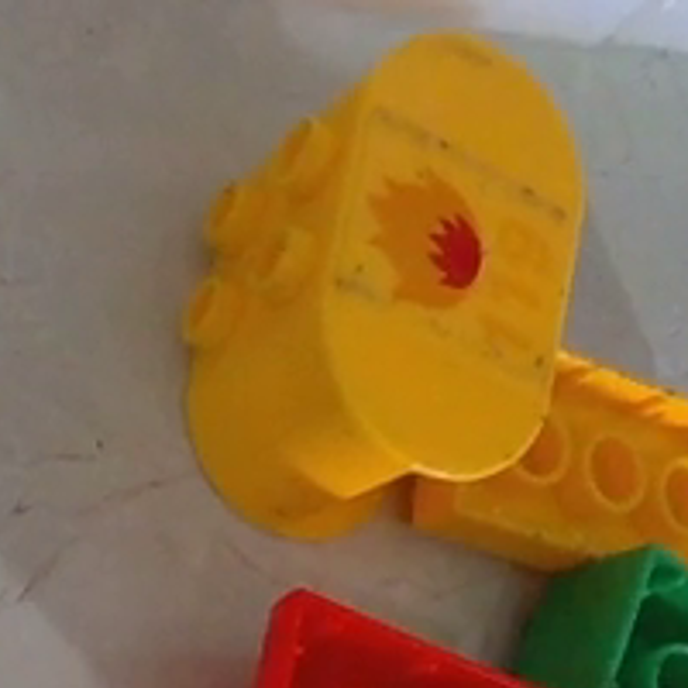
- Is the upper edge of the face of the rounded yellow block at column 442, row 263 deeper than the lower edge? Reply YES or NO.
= YES
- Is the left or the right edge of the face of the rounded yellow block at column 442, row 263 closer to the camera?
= left
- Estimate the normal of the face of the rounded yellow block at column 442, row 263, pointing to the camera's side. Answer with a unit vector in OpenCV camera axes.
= x=0.60, y=-0.35, z=-0.72
